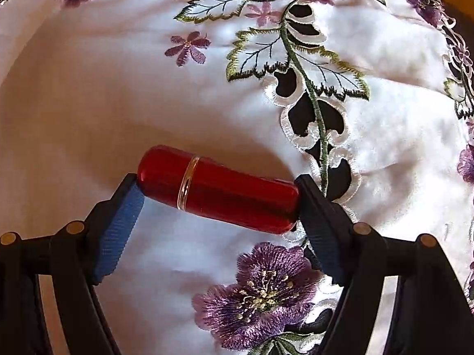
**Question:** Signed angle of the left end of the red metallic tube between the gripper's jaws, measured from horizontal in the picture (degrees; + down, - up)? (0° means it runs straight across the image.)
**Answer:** -17

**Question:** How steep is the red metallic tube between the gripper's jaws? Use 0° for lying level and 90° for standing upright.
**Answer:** 1 deg.

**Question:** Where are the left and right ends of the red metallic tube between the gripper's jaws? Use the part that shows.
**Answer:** (138, 165) and (297, 215)

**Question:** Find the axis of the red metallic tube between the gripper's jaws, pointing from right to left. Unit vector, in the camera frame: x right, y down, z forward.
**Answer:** (-0.95, -0.30, -0.04)

